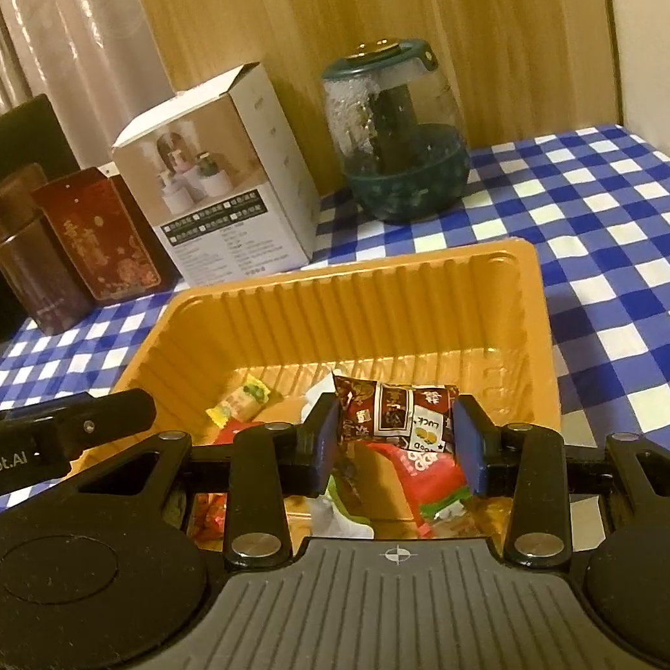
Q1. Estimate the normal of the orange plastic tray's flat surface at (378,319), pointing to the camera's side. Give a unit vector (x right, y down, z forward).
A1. (-0.31, 0.50, -0.81)

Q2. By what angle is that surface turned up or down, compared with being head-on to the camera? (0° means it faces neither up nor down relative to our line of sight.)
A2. Down by 29°.

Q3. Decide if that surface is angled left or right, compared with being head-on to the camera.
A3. Left.

